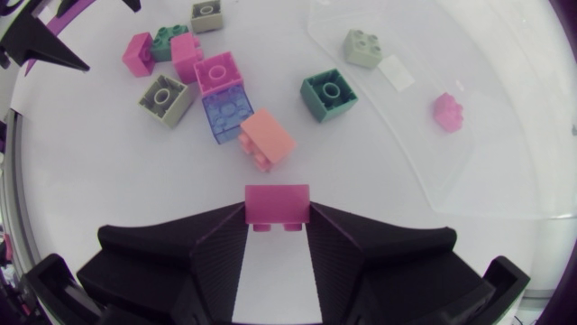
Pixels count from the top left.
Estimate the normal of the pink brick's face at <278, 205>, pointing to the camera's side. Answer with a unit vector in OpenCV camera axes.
(0.01, -0.11, -0.99)
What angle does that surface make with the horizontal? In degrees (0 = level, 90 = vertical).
10°
